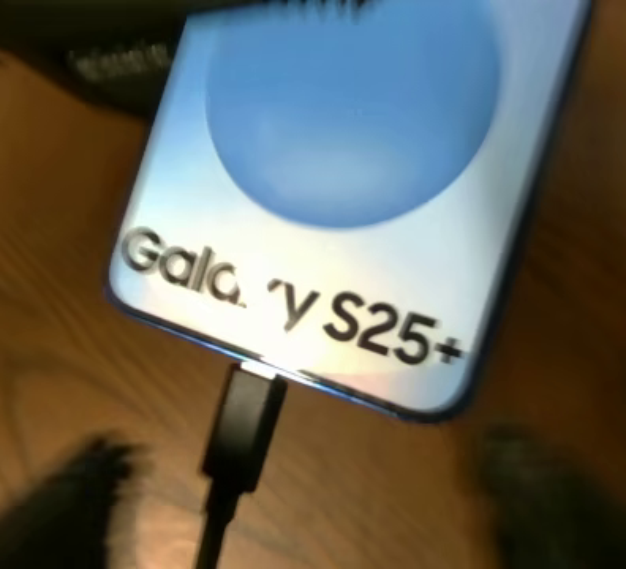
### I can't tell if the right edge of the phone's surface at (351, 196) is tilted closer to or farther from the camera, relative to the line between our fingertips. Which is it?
closer

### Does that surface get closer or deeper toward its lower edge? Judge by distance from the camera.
closer

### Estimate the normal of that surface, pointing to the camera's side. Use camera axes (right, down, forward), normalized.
x=-0.17, y=-0.09, z=-0.98

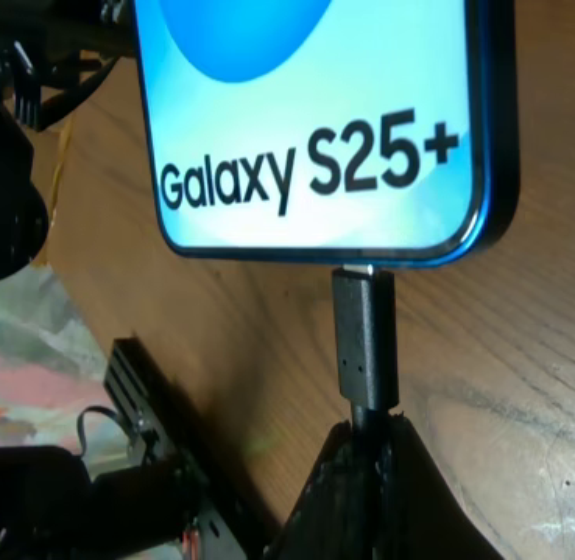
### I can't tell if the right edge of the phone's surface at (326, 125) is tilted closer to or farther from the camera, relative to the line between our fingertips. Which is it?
closer

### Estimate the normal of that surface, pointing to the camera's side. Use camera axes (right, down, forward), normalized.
x=-0.74, y=0.18, z=-0.65

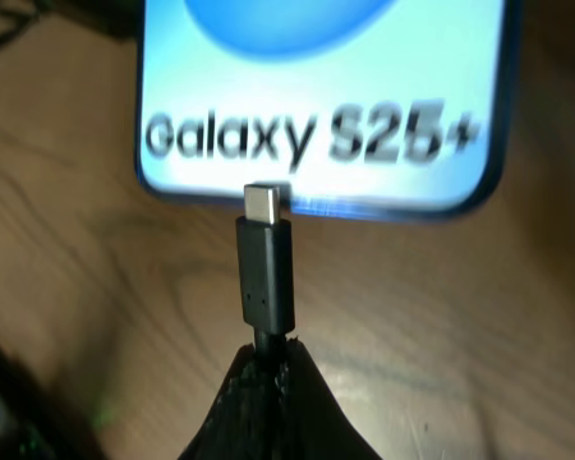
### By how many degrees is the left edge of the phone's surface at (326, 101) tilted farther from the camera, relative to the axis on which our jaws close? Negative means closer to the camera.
28

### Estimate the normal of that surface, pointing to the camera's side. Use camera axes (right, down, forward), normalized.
x=-0.41, y=0.06, z=-0.91

